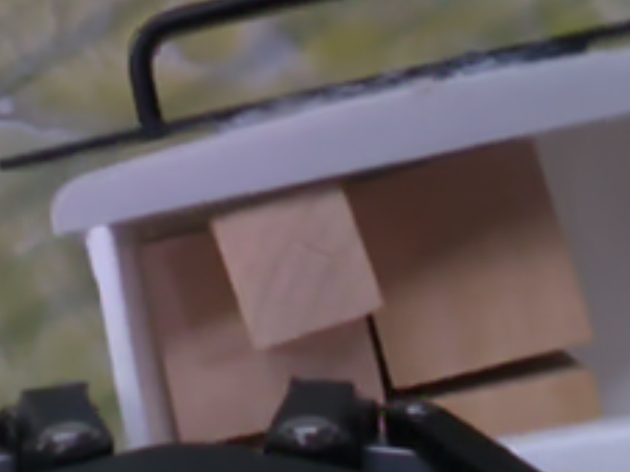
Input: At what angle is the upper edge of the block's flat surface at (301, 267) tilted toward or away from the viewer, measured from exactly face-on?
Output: toward the viewer by 2 deg
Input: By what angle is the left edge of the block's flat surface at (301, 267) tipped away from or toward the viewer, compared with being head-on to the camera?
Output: toward the viewer by 2 deg
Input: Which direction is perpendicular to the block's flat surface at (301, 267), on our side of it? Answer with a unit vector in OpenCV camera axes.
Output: (0.04, 0.01, -1.00)
